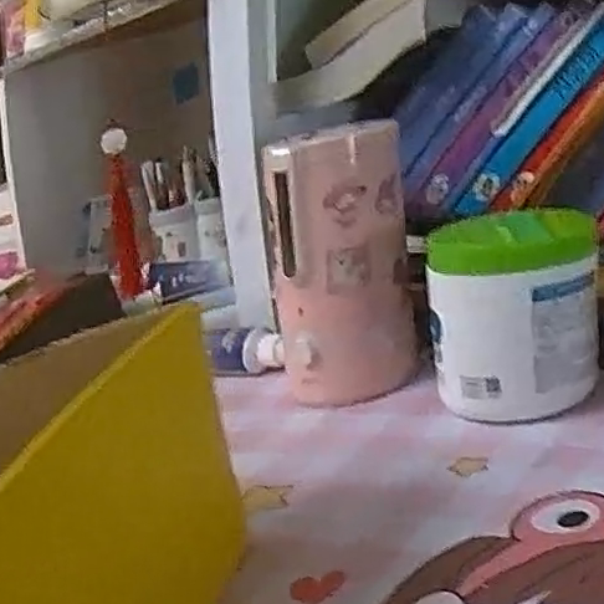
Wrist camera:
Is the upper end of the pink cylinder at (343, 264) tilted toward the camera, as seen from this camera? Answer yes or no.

Yes.

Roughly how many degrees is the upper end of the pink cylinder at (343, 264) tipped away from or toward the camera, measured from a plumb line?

1 deg away.

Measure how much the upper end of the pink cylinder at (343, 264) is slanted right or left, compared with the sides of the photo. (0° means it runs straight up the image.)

4 deg left.

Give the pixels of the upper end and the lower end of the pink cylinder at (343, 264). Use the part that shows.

(336, 125) and (357, 404)

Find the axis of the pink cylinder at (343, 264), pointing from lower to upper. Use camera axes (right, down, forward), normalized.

x=-0.16, y=-0.96, z=-0.22

